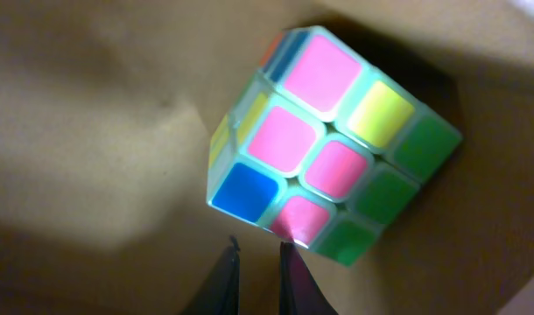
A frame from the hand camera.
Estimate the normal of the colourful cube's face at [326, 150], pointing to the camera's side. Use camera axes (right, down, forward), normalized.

x=0.12, y=0.36, z=-0.93

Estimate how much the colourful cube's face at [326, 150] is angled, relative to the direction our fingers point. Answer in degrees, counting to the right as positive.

4

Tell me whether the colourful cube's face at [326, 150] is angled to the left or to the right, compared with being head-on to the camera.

To the right

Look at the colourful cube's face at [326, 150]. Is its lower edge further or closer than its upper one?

Further

